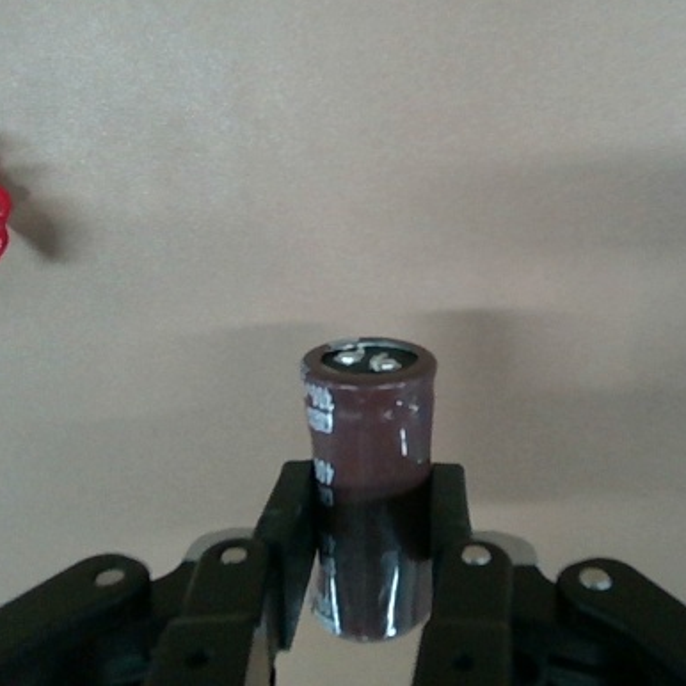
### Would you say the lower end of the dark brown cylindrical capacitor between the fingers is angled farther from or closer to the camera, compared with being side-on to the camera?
Farther.

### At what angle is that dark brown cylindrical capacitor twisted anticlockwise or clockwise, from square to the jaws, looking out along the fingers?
2 degrees clockwise.

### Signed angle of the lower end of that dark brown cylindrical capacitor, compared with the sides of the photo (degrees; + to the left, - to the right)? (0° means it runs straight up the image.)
0

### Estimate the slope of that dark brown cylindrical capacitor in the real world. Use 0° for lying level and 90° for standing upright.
0 degrees.

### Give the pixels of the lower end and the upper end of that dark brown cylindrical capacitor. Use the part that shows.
column 371, row 640 and column 369, row 338

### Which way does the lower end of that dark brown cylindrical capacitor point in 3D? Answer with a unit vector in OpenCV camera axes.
(0.02, 0.96, 0.29)

